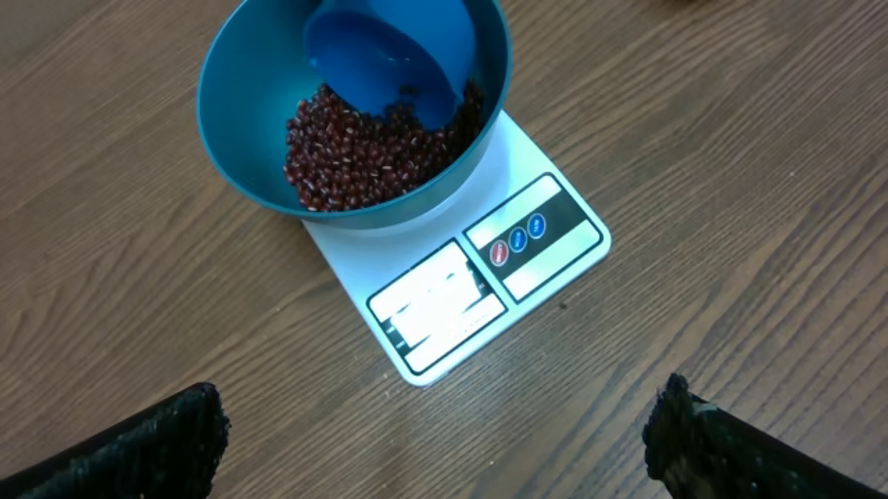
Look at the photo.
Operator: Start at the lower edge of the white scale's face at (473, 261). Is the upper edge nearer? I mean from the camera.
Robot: No.
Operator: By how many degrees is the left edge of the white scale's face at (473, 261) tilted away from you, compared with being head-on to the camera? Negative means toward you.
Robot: 2
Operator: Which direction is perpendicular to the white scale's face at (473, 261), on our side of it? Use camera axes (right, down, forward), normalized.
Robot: (-0.10, -0.26, -0.96)
